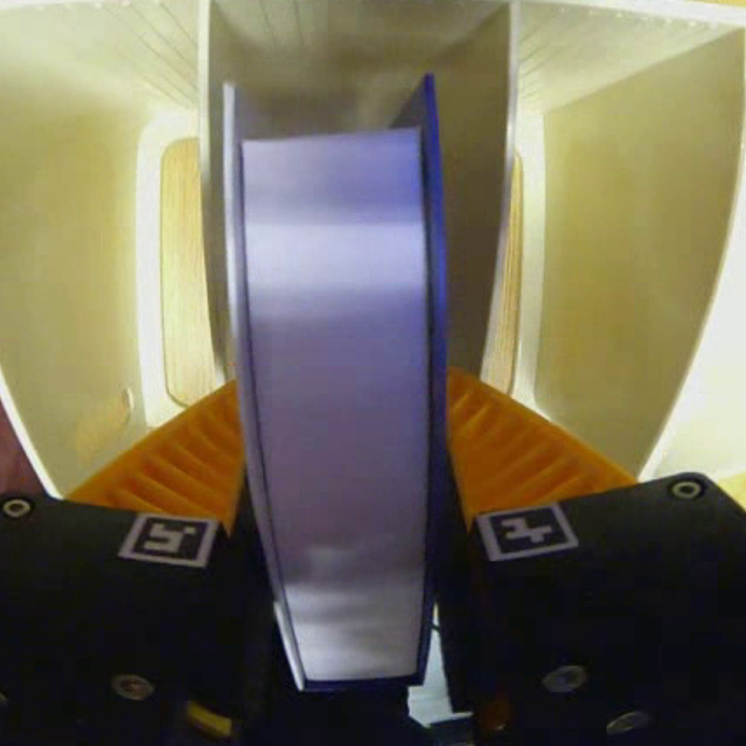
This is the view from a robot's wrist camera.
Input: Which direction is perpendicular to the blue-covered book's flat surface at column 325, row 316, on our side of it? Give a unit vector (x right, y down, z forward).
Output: (0.11, 0.31, -0.94)
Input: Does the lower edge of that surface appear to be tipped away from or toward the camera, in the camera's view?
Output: away
